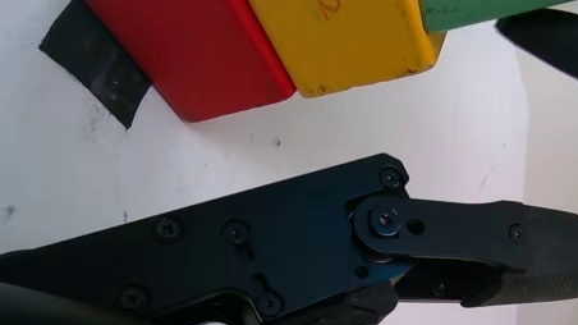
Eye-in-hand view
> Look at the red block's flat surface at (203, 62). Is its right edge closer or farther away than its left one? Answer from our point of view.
closer
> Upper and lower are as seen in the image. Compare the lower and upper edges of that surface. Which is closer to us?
upper
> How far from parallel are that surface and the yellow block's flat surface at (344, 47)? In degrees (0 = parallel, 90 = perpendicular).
2 deg
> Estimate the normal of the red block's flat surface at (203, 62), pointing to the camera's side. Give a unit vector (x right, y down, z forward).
x=-0.32, y=0.72, z=-0.62
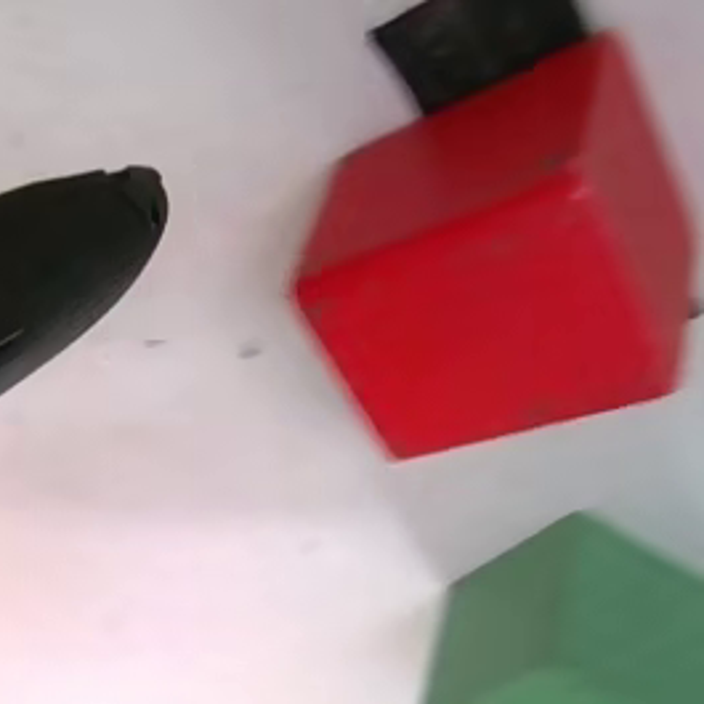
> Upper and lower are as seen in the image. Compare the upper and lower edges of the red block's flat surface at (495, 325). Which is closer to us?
upper
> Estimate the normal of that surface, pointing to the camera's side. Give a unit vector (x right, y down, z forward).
x=-0.13, y=0.65, z=-0.75
